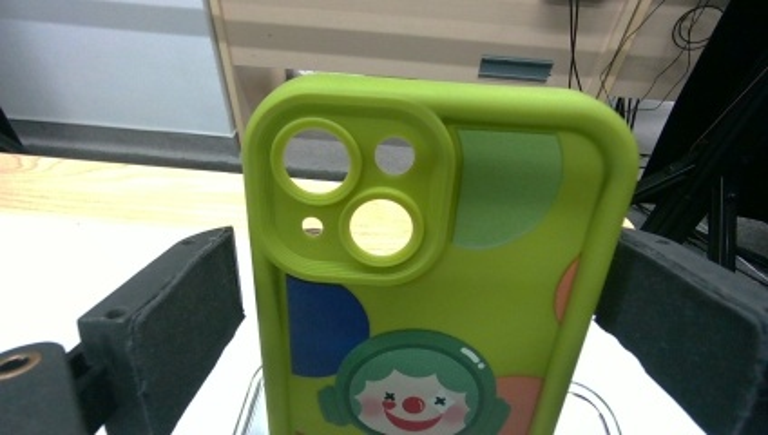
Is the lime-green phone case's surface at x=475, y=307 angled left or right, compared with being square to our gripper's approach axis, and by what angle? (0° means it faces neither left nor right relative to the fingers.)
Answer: left by 2°
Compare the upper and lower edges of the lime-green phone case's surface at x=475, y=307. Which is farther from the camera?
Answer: lower
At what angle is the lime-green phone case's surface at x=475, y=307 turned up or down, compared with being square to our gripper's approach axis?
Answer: down by 7°
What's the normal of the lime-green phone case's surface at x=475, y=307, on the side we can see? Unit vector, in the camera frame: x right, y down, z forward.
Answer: (-0.03, 0.43, -0.90)
